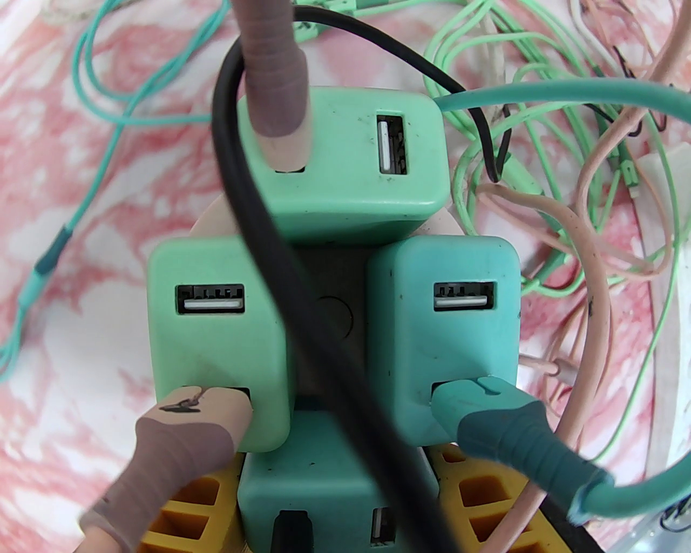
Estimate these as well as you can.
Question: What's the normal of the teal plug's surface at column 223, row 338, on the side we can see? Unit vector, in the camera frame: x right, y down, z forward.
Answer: [0.10, -0.01, -0.99]

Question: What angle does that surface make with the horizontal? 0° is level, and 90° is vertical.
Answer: 5 degrees.

